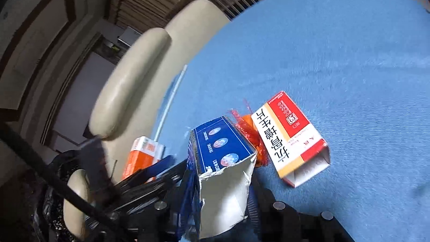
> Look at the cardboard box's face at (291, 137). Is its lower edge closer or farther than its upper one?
Closer.
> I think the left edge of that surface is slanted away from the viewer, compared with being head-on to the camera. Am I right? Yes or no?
Yes.
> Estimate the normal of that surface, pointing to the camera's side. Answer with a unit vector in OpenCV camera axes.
x=-0.70, y=-0.46, z=-0.55
